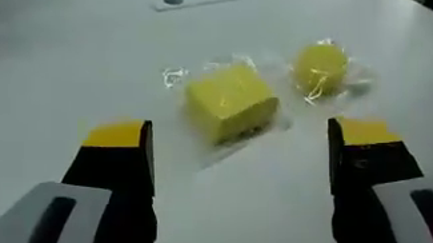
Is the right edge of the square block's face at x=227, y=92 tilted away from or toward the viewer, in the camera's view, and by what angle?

away by 8 degrees

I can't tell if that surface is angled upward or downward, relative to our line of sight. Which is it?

up

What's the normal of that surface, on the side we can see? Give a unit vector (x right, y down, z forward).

[0.07, -0.66, -0.75]

